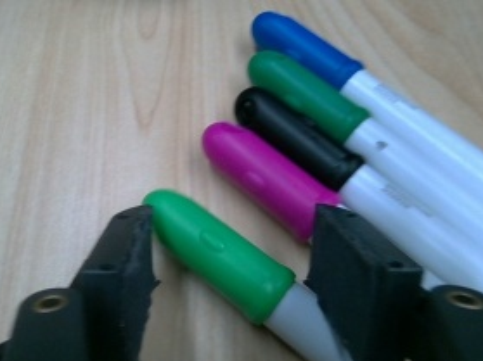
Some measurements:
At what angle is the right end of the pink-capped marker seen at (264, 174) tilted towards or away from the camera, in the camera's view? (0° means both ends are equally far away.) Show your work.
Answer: Ends: right (324, 220); left (206, 129)
Axis, left to right (right, down, forward): (0.75, 0.60, -0.29)
Result: towards the camera by 15 deg
